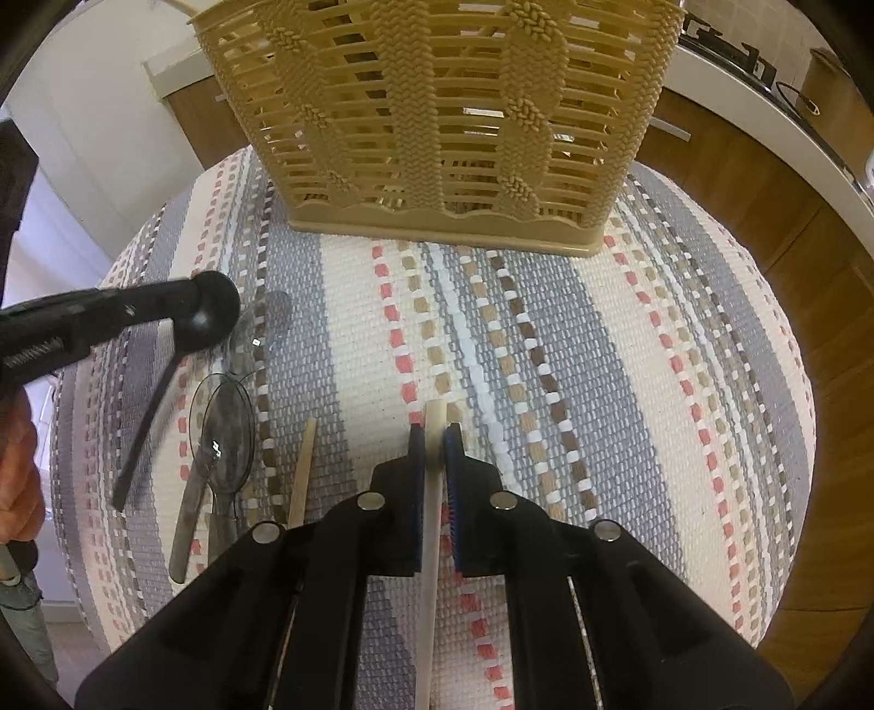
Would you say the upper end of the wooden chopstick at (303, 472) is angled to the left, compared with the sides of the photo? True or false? False
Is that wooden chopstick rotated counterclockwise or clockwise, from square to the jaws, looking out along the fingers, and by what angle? CW by 8 degrees
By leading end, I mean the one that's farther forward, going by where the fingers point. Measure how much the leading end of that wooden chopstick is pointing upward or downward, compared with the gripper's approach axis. Up by 53 degrees
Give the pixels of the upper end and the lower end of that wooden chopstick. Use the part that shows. (312, 417) and (295, 528)
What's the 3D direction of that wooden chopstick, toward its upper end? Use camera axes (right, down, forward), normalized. [0.11, -0.92, 0.38]
